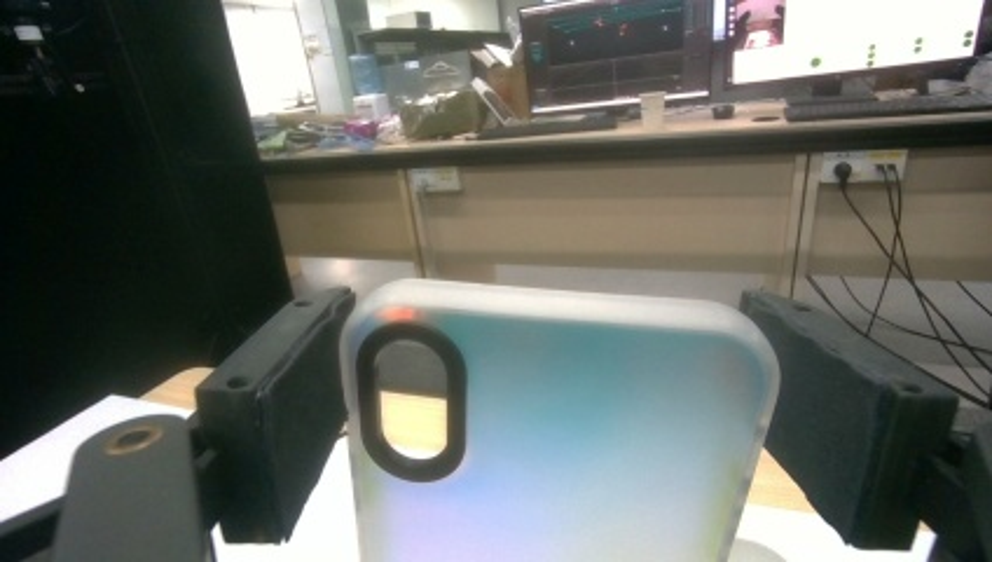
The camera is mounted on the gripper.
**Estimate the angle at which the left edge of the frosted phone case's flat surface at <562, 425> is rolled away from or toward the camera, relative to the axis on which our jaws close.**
Away by 3°.

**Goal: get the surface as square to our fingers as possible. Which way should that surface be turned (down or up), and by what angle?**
Turn it up by 1°.

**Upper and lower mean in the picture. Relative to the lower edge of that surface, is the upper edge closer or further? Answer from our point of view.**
Closer.

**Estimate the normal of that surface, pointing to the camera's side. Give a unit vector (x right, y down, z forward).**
(-0.04, 0.32, -0.95)

